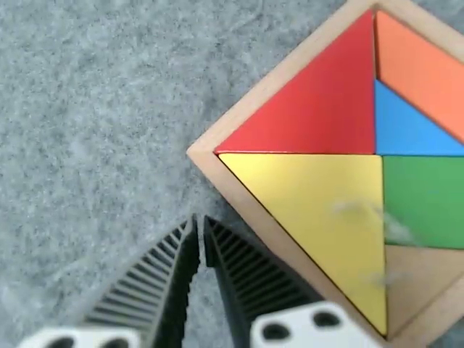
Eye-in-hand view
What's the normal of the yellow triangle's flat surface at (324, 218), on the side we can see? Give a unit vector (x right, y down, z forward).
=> (-0.23, -0.17, -0.96)
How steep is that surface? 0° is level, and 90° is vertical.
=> 0°
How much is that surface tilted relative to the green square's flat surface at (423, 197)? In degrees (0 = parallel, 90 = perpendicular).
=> 1°
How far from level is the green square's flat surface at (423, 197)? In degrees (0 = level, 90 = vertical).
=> 1°
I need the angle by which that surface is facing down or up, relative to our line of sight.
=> 7° up
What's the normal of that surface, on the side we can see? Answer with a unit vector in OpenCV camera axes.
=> (-0.21, -0.19, -0.96)
